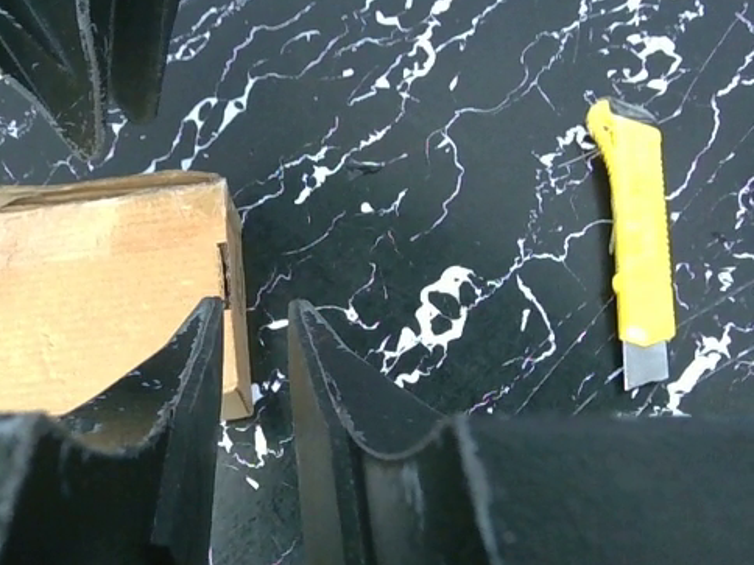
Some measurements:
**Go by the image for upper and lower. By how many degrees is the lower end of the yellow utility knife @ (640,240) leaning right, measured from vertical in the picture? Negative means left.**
5

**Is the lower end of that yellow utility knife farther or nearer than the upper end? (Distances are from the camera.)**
Nearer

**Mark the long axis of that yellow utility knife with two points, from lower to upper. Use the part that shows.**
(654,390) and (626,94)

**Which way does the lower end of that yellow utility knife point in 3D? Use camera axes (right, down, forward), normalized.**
x=-0.09, y=0.93, z=-0.35

